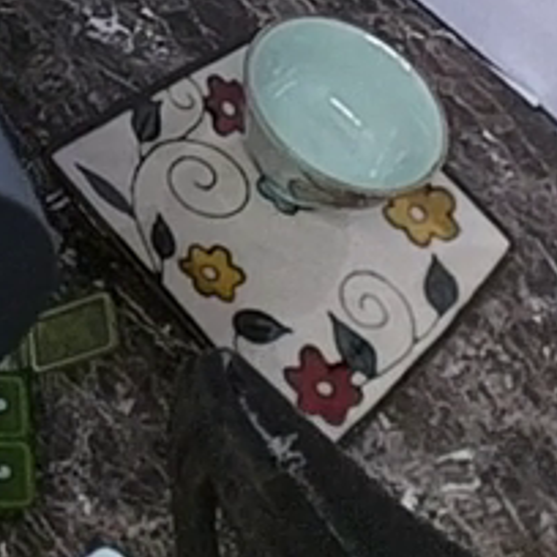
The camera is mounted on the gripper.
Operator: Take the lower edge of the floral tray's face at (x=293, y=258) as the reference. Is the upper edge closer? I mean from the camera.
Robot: Nope
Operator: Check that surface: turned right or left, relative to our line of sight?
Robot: Right
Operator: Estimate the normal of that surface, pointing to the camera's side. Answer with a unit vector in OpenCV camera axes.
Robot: [0.41, -0.51, -0.75]
